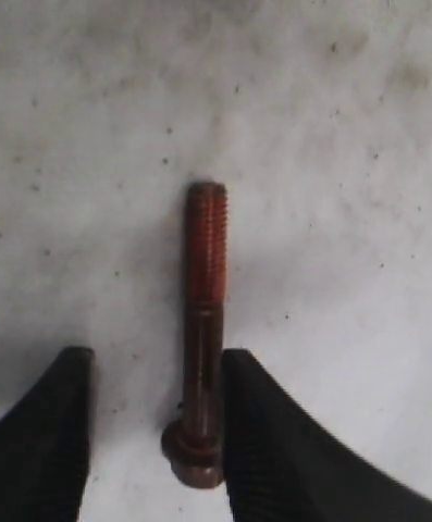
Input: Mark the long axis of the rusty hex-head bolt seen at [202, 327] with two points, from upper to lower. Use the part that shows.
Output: [209, 183] and [195, 487]
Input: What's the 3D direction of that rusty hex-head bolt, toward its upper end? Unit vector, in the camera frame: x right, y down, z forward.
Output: (0.05, -0.96, -0.27)
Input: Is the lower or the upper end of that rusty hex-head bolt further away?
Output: Lower.
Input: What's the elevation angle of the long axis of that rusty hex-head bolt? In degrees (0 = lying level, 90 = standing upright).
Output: 4 degrees.
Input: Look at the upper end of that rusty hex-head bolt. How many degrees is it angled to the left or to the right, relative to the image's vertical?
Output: Right by 3 degrees.
